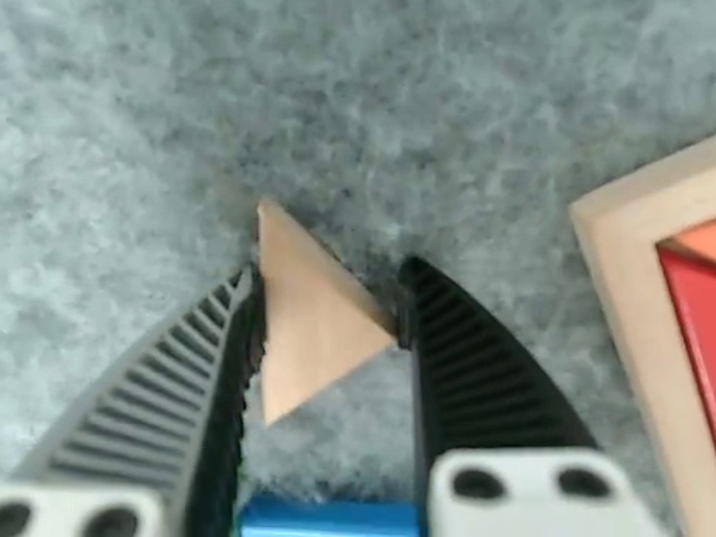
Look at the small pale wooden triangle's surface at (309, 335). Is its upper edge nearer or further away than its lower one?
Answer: Nearer.
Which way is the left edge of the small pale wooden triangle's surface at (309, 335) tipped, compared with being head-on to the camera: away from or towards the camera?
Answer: Away from the camera.
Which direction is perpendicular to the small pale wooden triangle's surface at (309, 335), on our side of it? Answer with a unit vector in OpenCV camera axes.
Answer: (-0.09, 0.45, -0.89)
